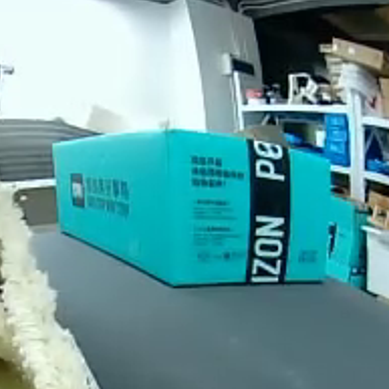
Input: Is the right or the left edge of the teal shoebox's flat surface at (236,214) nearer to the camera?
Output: the left edge
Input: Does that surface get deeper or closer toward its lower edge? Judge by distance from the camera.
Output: deeper
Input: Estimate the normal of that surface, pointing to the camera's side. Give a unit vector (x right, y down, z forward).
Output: x=0.56, y=0.08, z=-0.83
